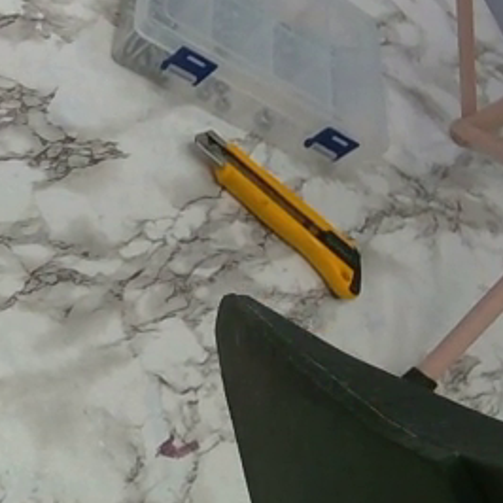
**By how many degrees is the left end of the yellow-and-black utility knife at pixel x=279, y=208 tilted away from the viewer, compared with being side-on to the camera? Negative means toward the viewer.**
-18

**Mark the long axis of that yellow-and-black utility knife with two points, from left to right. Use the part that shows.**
x=198, y=134 and x=365, y=287

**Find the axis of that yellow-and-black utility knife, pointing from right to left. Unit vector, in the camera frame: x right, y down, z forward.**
(-0.69, -0.65, -0.31)

